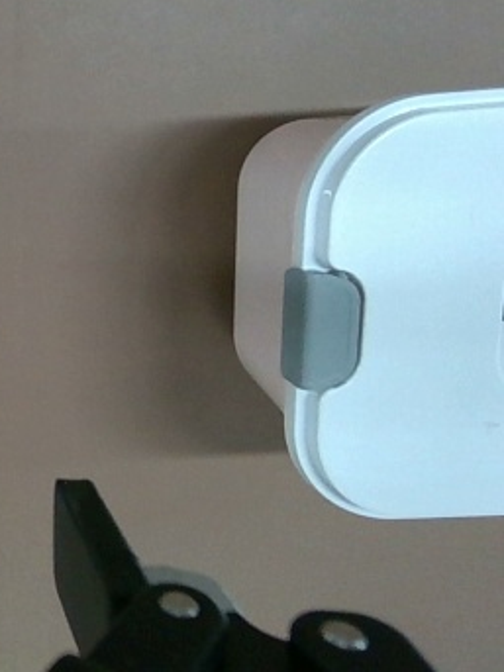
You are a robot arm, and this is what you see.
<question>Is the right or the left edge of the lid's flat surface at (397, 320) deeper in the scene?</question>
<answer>The right edge.</answer>
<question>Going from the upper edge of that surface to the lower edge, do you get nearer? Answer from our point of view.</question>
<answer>No.</answer>
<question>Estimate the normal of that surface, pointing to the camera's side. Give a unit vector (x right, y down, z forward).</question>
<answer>(0.41, 0.34, -0.85)</answer>
